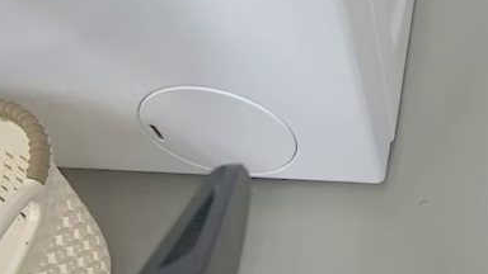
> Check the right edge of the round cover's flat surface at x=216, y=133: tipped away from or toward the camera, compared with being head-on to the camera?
Toward
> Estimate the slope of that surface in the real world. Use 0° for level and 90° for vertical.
90 degrees
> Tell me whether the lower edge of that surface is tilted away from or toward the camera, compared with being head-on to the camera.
Away
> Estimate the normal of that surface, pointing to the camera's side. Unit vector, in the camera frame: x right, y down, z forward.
[-0.25, 0.82, -0.51]
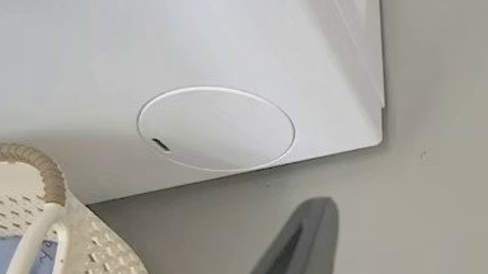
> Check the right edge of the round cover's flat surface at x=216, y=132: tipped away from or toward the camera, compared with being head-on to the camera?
Toward
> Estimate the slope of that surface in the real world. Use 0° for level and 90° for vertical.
89 degrees
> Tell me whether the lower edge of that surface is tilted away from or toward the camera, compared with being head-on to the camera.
Away
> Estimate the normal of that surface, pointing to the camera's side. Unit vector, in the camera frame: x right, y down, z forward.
[-0.08, 0.85, -0.52]
